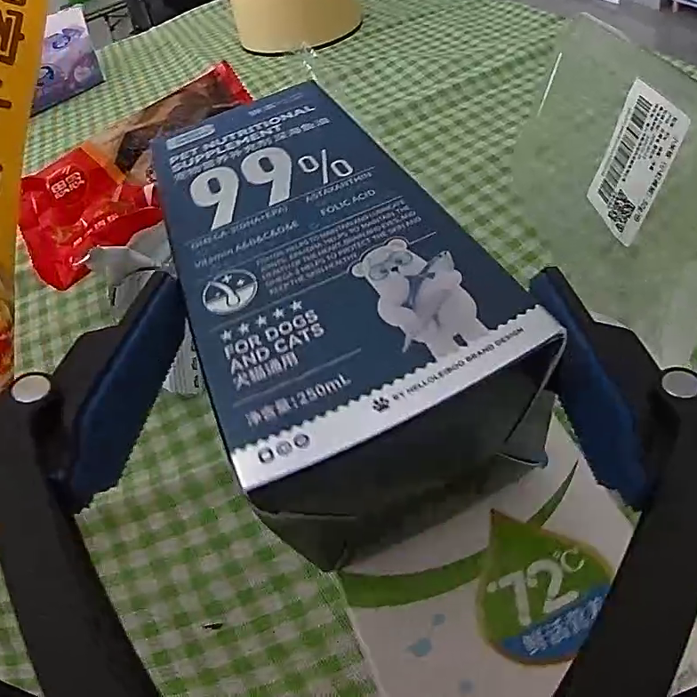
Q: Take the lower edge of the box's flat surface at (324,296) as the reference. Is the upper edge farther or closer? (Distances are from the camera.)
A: Farther
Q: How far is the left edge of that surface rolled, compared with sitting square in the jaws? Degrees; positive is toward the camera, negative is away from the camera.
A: -7
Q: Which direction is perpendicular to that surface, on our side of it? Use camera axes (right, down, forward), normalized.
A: [-0.13, -0.55, -0.82]
